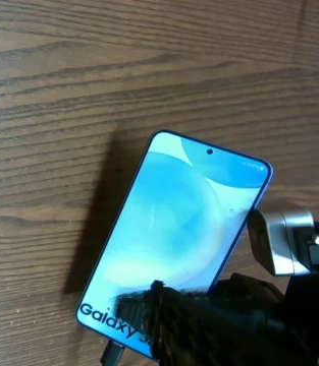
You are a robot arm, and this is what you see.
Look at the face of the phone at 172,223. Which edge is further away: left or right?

the right edge

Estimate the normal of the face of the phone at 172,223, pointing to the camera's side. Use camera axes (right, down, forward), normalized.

(0.17, 0.06, -0.98)

